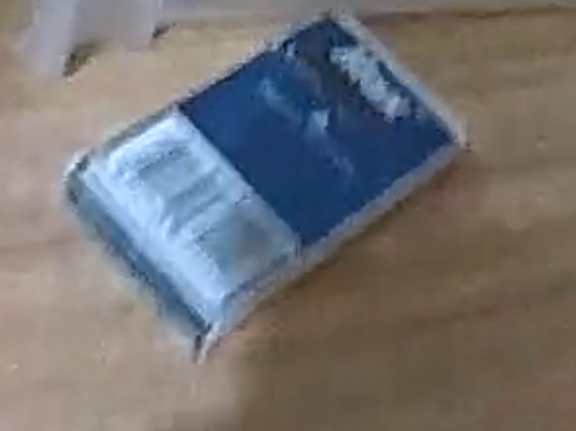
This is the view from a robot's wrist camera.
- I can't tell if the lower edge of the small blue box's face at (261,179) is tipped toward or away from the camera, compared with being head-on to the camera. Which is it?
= Toward.
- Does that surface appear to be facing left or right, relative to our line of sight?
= Right.
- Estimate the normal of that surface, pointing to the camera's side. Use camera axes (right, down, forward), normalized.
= x=0.26, y=-0.51, z=-0.82
